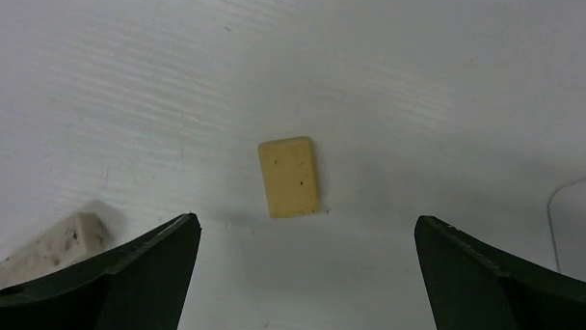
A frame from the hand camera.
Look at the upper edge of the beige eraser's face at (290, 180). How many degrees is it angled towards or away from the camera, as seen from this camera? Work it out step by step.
Normal (right, down, forward): (-0.12, 0.25, -0.96)
Result: 17 deg towards the camera
